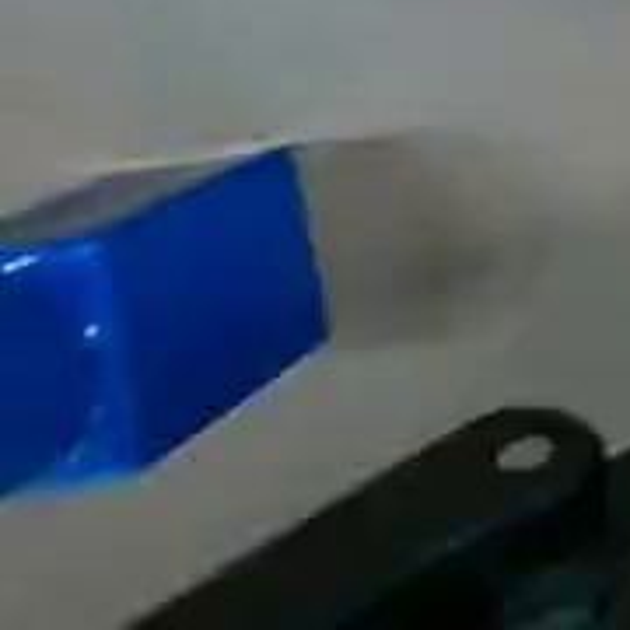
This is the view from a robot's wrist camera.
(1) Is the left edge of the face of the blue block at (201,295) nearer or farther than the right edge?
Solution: Nearer.
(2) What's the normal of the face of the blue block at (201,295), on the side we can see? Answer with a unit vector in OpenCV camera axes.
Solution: [0.84, -0.18, -0.51]
